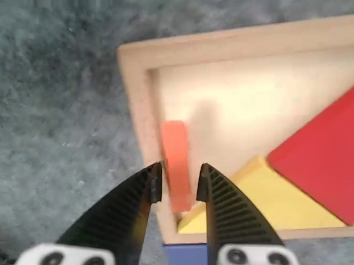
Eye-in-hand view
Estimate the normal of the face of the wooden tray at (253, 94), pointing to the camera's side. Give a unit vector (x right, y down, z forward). [-0.05, 0.52, -0.85]
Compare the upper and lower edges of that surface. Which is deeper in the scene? The lower edge.
